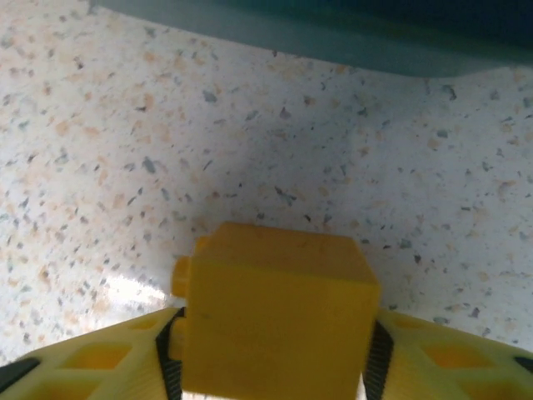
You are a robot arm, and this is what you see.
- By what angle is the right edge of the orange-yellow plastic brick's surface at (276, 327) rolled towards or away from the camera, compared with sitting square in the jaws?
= 3° towards.
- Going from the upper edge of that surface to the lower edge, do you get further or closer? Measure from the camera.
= Further.
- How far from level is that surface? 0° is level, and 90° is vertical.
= 3°.
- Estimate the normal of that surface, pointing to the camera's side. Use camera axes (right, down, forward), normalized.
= [-0.06, 0.12, -0.99]
